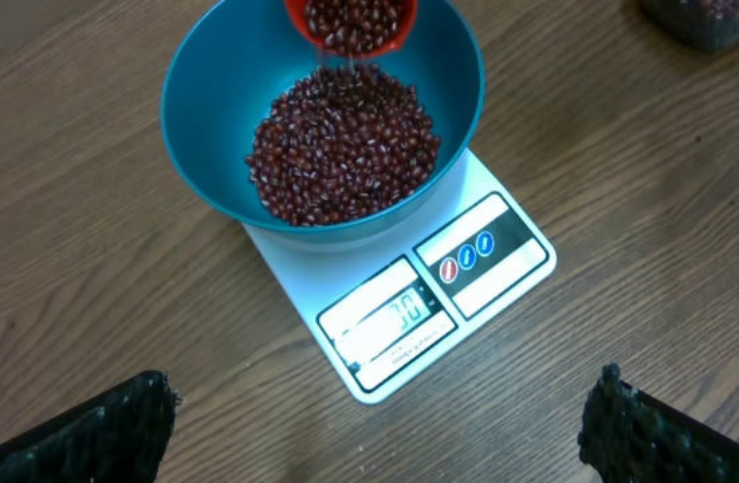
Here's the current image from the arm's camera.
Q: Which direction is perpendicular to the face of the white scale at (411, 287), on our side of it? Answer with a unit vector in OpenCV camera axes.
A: (-0.06, -0.25, -0.97)
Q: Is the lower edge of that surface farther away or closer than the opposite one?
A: closer
